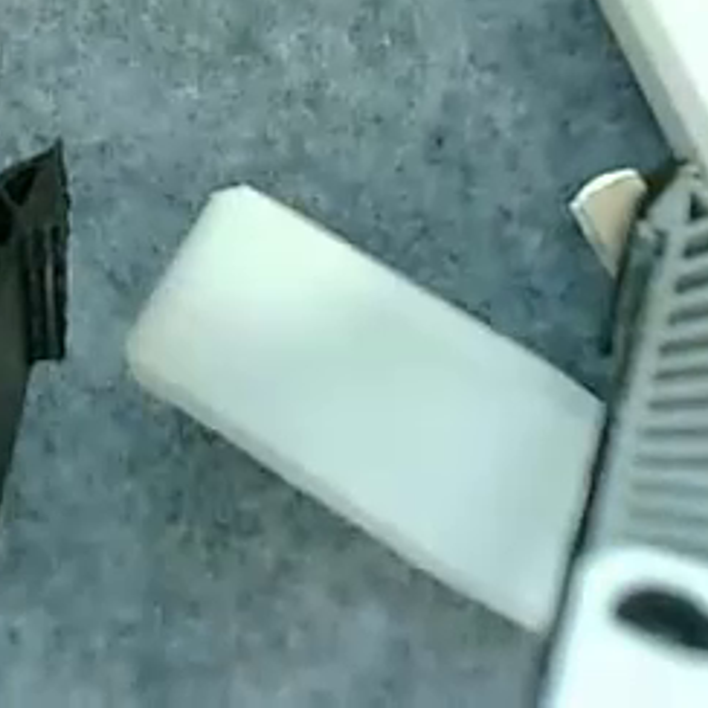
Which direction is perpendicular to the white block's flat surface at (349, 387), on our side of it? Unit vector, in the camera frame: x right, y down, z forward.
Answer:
(-0.06, 0.03, -1.00)
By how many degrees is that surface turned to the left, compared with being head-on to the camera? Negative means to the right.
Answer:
4
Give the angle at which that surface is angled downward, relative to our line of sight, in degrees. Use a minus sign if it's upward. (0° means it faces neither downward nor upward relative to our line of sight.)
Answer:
3
